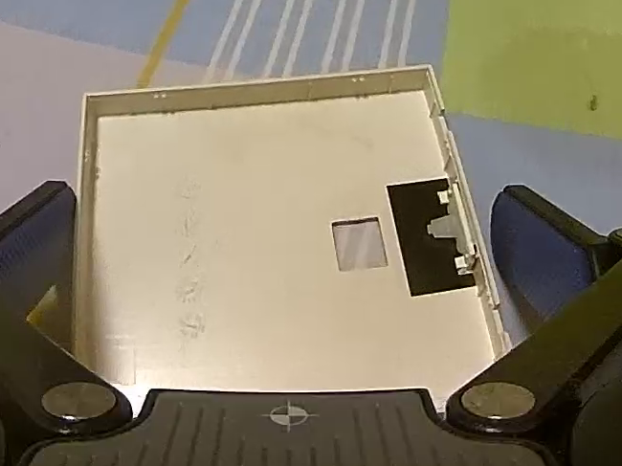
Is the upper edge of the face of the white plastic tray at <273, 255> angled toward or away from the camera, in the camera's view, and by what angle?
Away from the camera by 23°.
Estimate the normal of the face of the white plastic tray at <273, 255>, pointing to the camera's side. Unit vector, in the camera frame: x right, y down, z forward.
x=0.02, y=-0.42, z=-0.91
